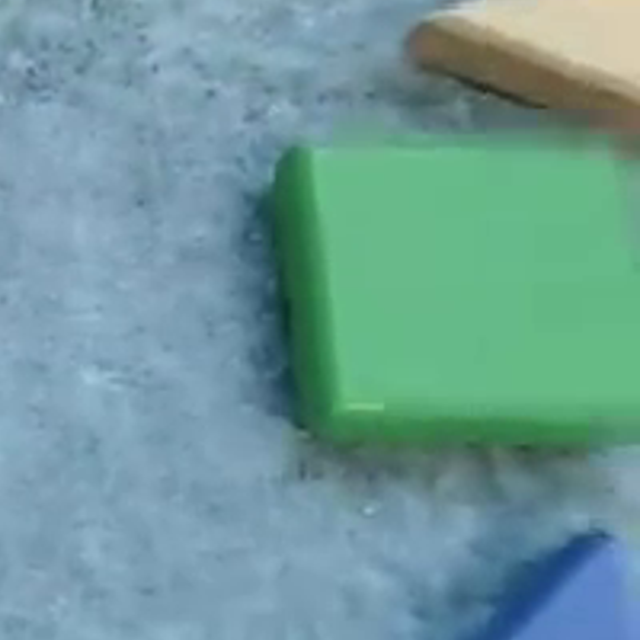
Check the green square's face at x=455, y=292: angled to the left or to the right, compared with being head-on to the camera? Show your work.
Normal (right, down, forward): [0.34, -0.40, -0.85]
Result: Right.
